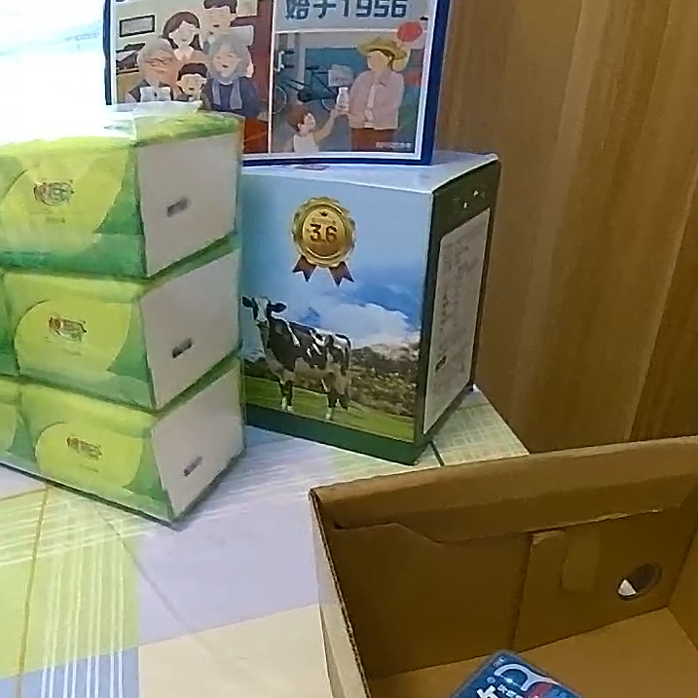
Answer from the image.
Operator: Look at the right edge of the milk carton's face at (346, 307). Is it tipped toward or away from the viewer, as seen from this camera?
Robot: toward the viewer
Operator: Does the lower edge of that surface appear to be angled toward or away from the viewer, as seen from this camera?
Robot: away from the viewer
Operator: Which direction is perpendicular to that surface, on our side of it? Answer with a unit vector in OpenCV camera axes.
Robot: (-0.43, 0.39, -0.81)
